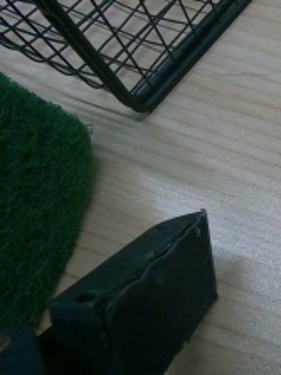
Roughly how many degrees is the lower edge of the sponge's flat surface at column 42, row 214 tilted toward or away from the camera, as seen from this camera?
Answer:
away by 3 degrees
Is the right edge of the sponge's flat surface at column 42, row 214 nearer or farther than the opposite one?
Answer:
farther
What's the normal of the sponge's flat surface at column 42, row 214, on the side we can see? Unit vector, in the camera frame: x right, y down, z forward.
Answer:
[0.88, 0.02, -0.48]
